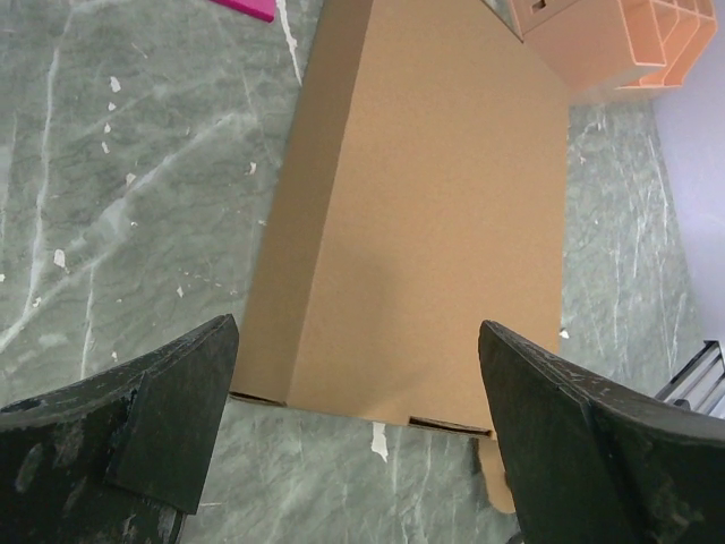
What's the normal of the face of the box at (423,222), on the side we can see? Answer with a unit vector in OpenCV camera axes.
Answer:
[0.59, -0.12, -0.80]
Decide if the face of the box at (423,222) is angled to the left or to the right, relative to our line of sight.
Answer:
To the right
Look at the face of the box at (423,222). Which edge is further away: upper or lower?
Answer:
The upper edge
